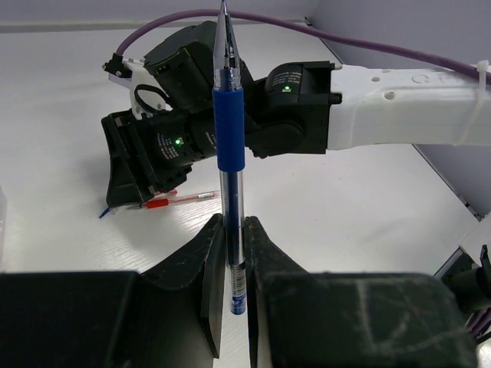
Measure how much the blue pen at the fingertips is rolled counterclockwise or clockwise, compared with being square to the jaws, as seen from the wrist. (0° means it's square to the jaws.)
0 deg.

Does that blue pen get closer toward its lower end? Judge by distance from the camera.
No.

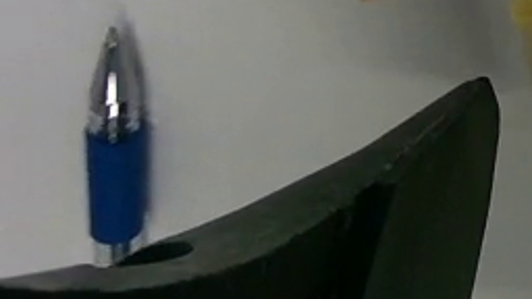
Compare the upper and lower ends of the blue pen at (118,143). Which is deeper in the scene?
Lower.

